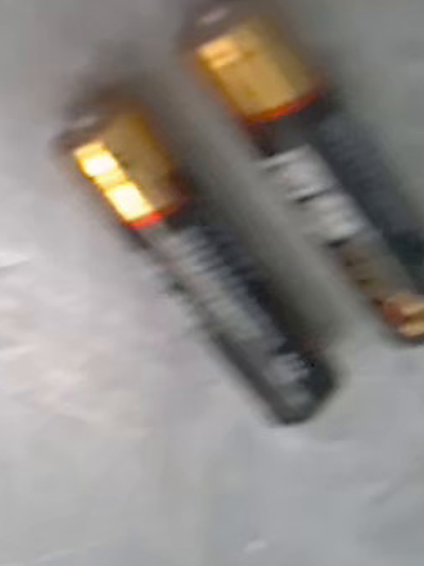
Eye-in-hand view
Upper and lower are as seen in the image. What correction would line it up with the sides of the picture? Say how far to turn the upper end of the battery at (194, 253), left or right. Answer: turn it right by 37 degrees
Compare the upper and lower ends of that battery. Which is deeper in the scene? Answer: lower
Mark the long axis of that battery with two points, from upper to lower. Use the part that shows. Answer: (81, 103) and (315, 413)
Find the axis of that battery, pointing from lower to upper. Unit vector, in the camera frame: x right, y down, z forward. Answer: (-0.54, -0.72, -0.43)
